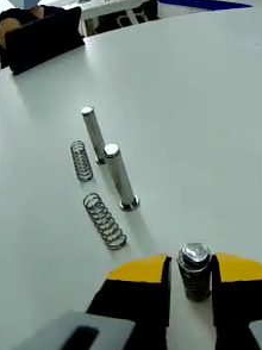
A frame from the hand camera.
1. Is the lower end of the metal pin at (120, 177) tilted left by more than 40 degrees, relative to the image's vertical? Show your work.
Ends: lower (131, 210); upper (110, 143)
Result: No.
